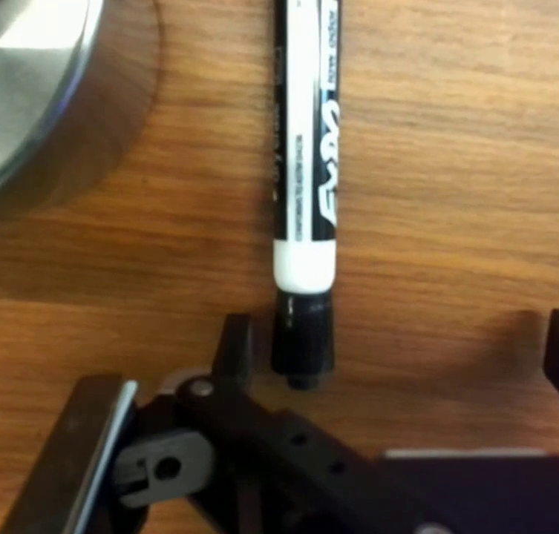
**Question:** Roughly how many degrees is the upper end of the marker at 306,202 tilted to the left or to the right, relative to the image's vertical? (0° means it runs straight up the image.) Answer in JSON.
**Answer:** {"direction": "right", "degrees": 1}

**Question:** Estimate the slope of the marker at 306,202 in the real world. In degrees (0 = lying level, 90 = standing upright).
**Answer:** 3 degrees.

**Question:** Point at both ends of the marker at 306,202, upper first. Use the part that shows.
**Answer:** 309,0 and 303,389

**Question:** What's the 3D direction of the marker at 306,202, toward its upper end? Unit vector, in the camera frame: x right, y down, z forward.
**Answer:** [0.00, -0.98, -0.21]

